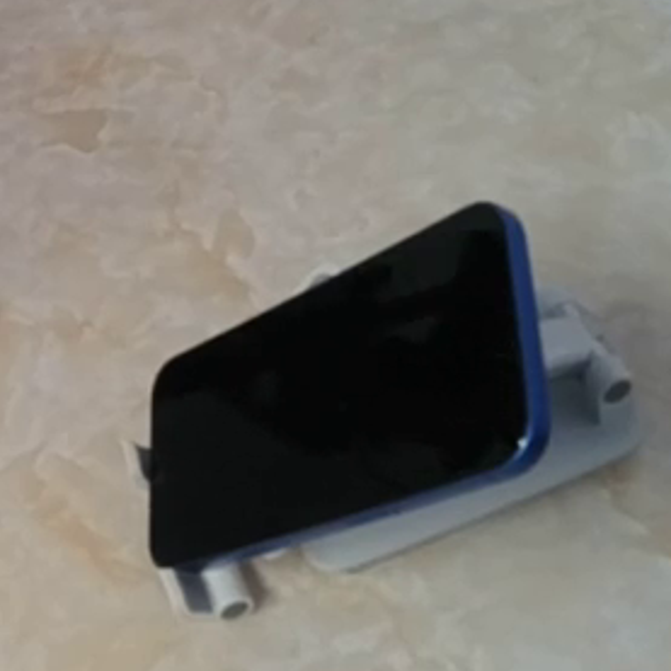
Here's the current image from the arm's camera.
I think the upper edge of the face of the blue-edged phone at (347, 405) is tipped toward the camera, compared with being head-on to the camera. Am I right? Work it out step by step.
Normal (right, down, forward): [-0.71, -0.27, -0.65]
Result: nope
